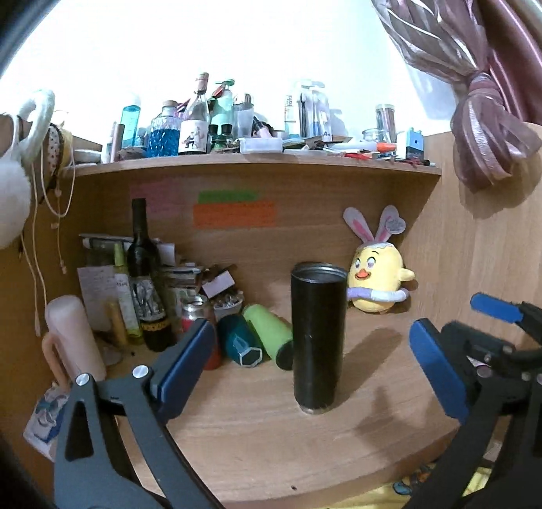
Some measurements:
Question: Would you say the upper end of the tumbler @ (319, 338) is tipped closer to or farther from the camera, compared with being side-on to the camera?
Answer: Closer to the camera

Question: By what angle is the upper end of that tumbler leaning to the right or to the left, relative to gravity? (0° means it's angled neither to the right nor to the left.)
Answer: To the left by 1 deg

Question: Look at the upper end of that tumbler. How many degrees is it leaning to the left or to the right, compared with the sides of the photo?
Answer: To the right by 1 deg

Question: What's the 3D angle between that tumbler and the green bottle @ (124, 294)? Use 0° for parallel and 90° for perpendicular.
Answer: 3 deg

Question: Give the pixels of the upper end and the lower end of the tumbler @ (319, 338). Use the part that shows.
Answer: (320, 262) and (317, 413)

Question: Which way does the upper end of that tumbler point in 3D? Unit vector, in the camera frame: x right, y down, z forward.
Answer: [-0.04, -0.97, -0.23]

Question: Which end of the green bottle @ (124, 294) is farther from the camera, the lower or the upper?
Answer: The lower end

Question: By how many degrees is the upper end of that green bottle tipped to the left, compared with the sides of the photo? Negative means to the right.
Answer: 10

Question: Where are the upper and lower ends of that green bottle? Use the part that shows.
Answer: (117, 242) and (136, 345)

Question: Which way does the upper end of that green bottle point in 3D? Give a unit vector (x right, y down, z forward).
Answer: [0.01, -0.98, -0.19]

